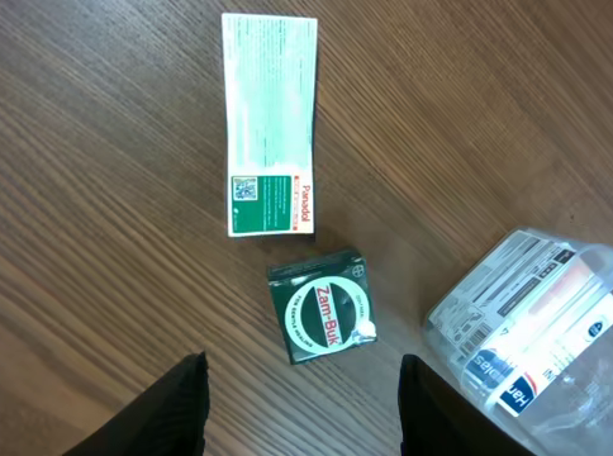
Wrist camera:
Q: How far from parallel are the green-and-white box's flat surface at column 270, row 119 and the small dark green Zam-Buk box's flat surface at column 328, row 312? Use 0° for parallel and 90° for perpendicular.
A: 4 deg
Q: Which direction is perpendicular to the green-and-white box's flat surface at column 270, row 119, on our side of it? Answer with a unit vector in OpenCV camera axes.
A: [0.19, 0.24, -0.95]
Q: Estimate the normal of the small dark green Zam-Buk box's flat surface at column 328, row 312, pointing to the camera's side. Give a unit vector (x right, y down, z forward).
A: [0.14, 0.27, -0.95]
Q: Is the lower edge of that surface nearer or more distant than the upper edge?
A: more distant
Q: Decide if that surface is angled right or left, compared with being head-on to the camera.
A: right
